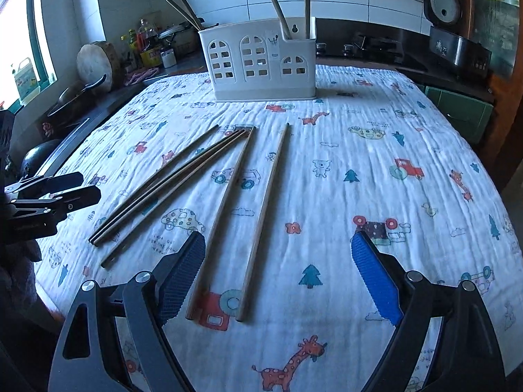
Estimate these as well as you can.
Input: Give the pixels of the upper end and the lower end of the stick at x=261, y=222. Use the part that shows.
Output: x=285, y=122 and x=237, y=321
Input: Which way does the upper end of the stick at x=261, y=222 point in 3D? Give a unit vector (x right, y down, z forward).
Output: x=0.20, y=-0.76, z=0.62
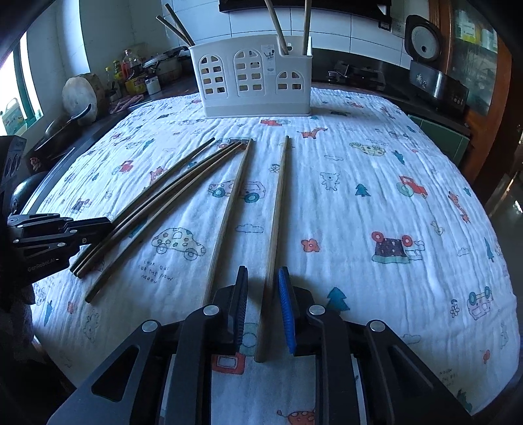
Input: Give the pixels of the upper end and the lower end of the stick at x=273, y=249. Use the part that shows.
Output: x=285, y=135 and x=258, y=362
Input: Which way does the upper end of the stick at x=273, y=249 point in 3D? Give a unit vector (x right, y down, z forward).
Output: x=0.13, y=-0.75, z=0.65
